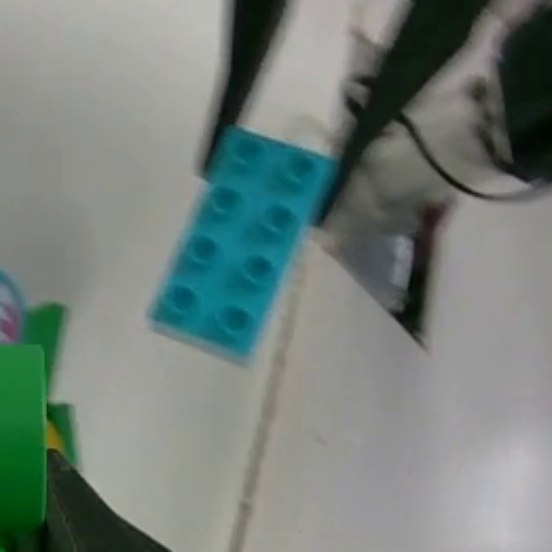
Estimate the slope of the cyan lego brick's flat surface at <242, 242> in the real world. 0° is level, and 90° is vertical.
43 deg

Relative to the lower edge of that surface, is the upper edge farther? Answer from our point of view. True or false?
True

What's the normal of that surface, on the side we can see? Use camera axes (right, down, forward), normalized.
(0.18, -0.26, -0.95)

